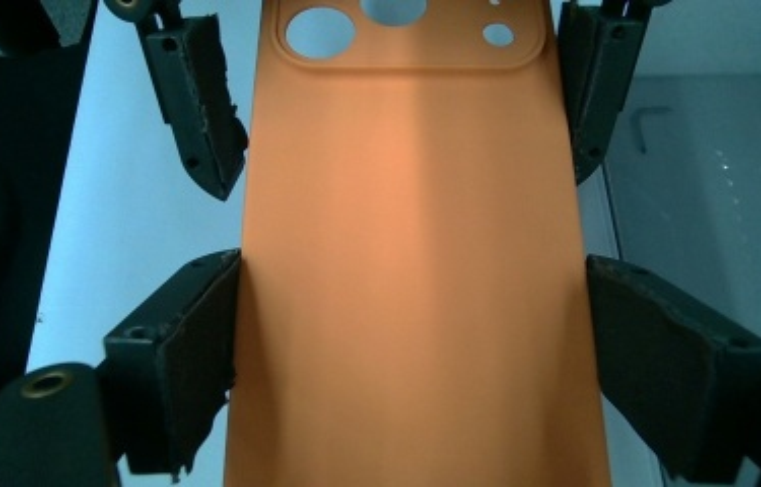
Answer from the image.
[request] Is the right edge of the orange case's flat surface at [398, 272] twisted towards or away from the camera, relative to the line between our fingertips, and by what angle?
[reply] 1° towards.
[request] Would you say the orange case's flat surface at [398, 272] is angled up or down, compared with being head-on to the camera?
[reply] Up.
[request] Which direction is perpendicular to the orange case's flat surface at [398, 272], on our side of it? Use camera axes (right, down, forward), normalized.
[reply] [0.03, -0.25, -0.97]
